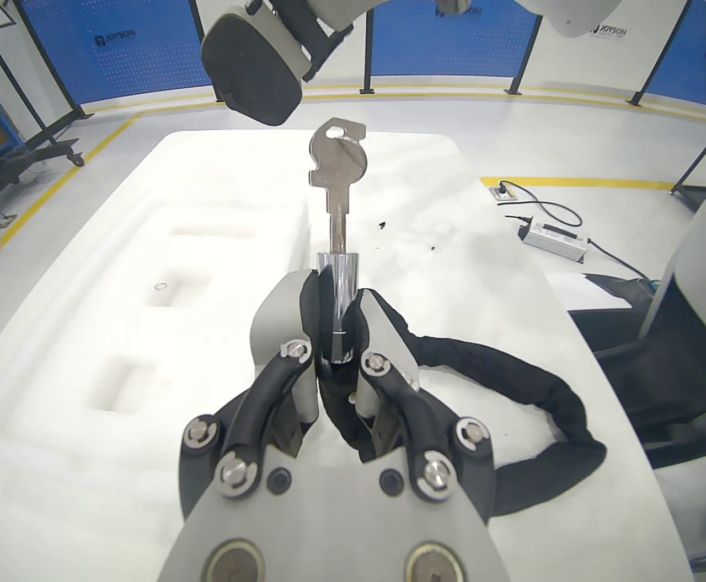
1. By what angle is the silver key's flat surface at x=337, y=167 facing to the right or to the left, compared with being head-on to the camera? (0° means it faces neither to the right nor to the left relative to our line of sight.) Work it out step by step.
Normal (right, down, forward): [0.10, 0.37, -0.92]
Result: 2° right.
